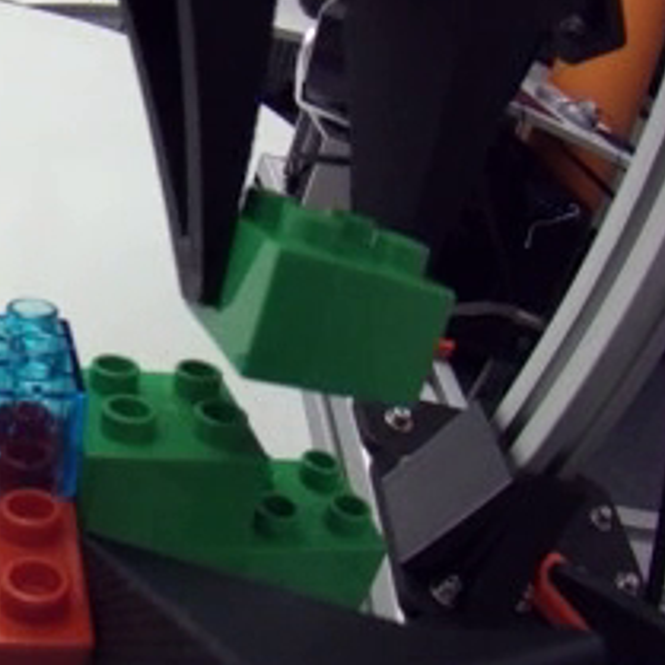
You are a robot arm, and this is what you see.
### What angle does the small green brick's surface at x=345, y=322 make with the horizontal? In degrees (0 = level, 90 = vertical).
69°

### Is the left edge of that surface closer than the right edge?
Yes

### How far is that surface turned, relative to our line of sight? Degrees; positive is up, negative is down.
-18

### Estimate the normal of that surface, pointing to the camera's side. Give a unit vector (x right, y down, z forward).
(0.42, 0.30, -0.86)

